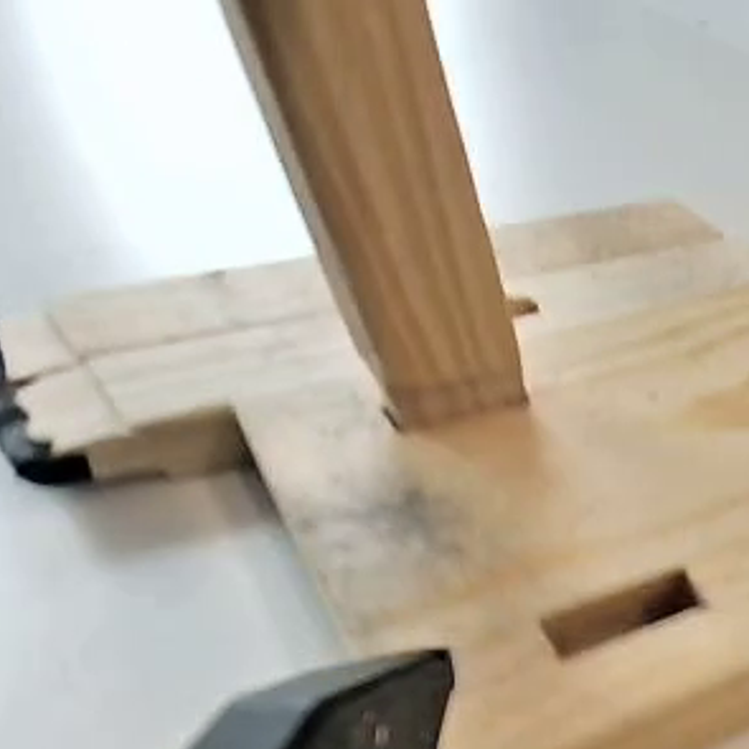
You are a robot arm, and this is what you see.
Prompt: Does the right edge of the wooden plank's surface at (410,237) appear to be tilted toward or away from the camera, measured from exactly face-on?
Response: Away

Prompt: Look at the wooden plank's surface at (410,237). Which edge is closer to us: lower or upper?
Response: Upper

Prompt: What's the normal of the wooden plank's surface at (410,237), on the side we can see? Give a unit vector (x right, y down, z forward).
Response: x=0.25, y=0.37, z=-0.89

